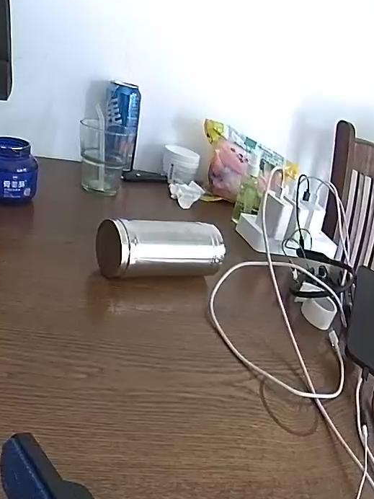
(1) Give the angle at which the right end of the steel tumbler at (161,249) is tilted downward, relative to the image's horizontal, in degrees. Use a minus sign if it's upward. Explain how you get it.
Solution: Ends: right (225,249); left (95,250)
Result: 0
